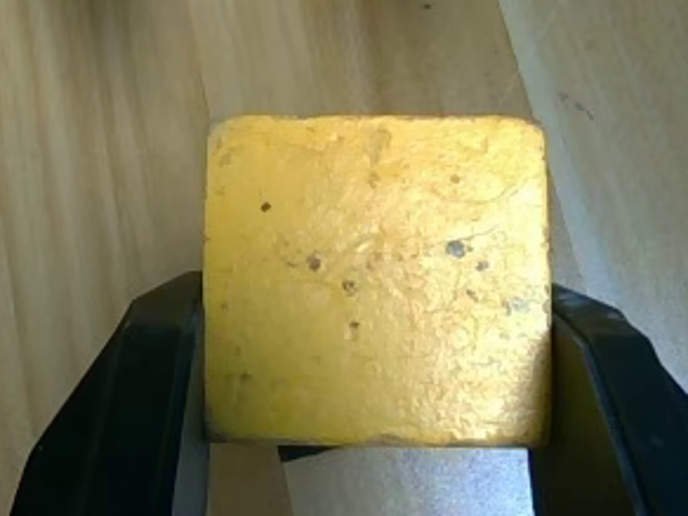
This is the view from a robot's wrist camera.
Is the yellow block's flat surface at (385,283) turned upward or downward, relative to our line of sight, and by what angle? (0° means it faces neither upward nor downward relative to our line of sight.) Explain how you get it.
Normal (right, down, forward): (0.03, -0.15, -0.99)
Result: upward by 7°
